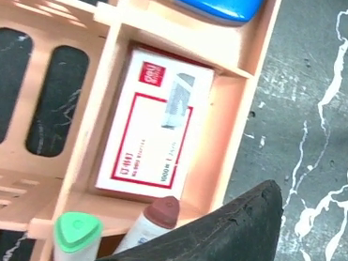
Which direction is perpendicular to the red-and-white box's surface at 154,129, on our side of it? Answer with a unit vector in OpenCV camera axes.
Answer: x=0.06, y=0.08, z=-0.99
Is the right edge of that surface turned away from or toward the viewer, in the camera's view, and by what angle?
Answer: 1 degree away
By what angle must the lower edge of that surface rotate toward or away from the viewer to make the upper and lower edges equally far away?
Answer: turn it 5 degrees toward the viewer
